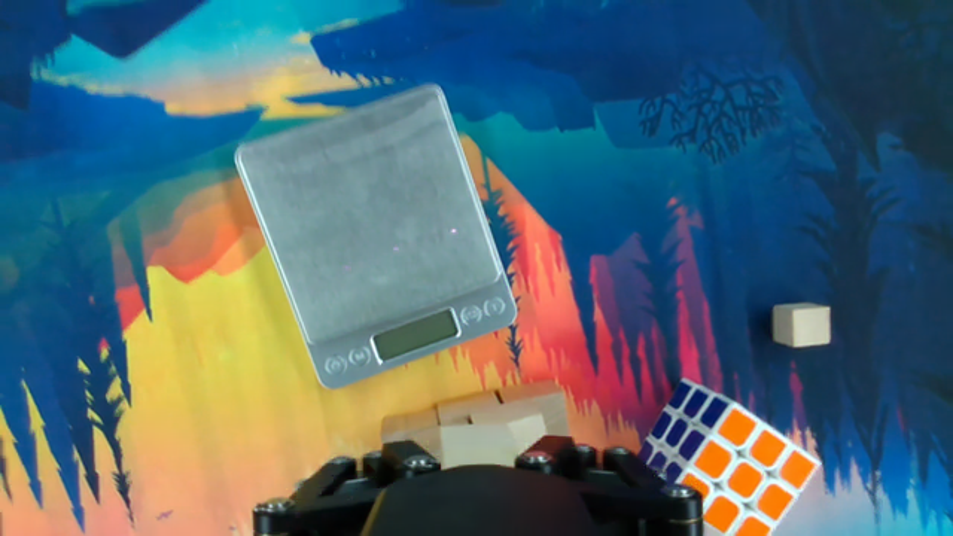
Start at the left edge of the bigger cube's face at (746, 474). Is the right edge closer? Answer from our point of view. nope
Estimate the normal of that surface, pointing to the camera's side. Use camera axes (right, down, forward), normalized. x=0.09, y=0.07, z=-0.99
